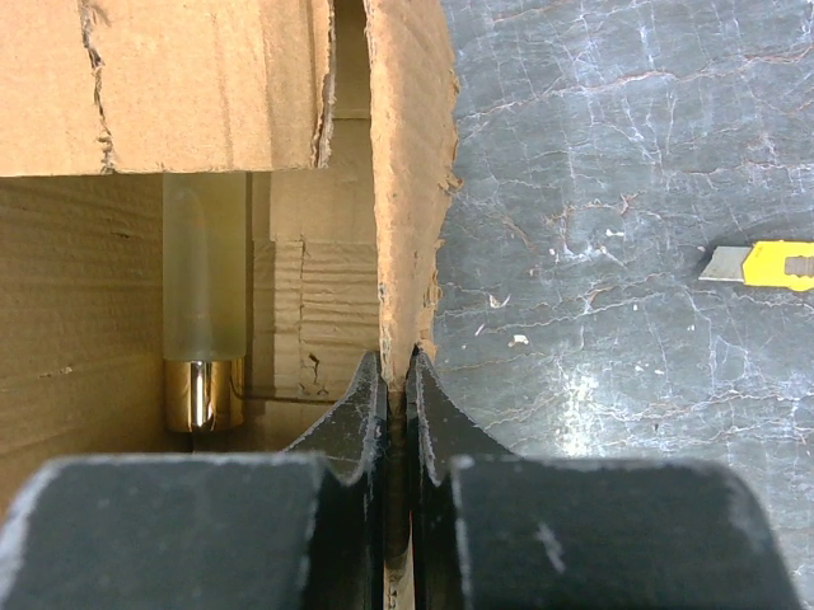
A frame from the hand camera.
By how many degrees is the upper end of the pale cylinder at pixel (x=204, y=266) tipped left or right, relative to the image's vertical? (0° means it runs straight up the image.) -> 0 degrees
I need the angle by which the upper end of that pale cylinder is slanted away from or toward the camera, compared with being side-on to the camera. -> 1 degree toward the camera
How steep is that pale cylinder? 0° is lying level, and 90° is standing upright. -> 4 degrees
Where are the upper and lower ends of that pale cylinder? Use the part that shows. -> (x=204, y=169) and (x=205, y=361)
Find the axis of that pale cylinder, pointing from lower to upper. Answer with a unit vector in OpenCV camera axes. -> [0.03, -1.00, -0.09]
